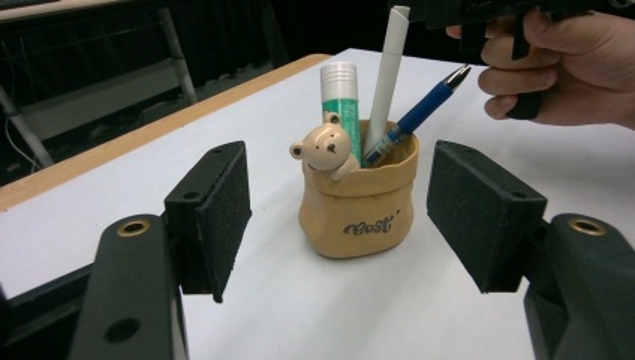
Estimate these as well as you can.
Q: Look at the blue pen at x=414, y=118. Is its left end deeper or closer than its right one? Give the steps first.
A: Ends: left x=365, y=163; right x=469, y=66
Axis, right to left (right, down, forward): [-0.61, 0.61, 0.51]
Result: Deeper.
